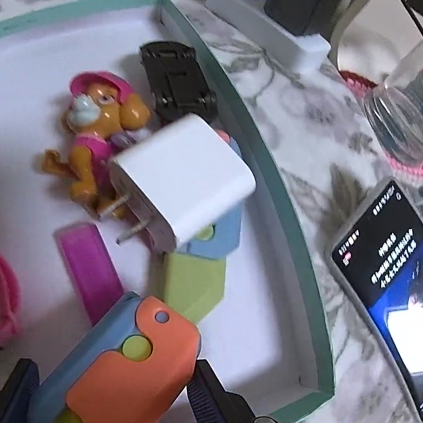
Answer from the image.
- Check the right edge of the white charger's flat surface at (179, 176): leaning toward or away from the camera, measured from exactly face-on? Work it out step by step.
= Normal (right, down, forward): [0.27, -0.37, -0.89]
Result: away from the camera
